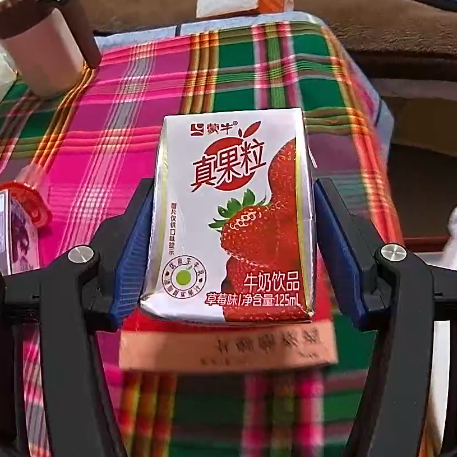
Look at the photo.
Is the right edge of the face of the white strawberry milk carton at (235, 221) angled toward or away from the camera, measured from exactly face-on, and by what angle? 9° toward the camera.
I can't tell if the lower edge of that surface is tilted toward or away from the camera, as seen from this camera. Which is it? Toward the camera.
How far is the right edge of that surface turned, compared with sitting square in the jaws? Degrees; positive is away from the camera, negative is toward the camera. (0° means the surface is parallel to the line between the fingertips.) -9
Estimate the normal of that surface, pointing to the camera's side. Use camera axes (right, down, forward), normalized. [-0.16, -0.28, -0.95]
